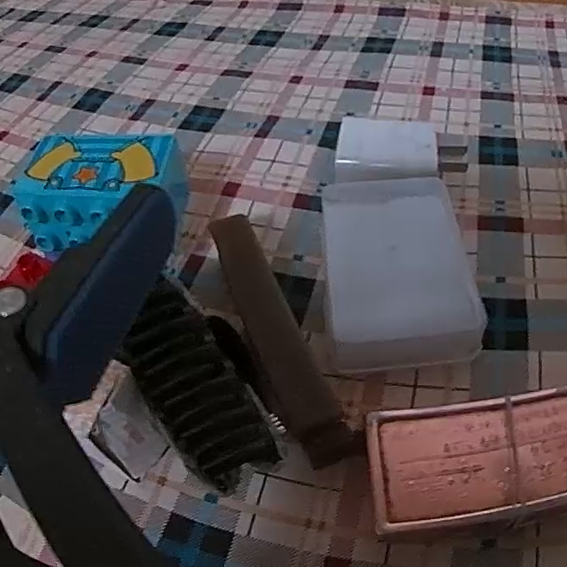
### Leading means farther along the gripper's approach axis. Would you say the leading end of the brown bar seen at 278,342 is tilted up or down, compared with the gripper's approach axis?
up

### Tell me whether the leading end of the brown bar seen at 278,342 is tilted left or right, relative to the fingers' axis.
left

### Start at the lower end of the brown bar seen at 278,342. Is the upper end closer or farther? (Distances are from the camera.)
farther

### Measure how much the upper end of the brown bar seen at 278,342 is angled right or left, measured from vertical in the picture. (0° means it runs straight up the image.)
24° left

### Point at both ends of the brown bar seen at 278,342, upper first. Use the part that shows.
228,216 and 337,462

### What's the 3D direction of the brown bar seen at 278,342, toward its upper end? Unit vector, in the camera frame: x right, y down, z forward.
(-0.31, -0.74, 0.60)

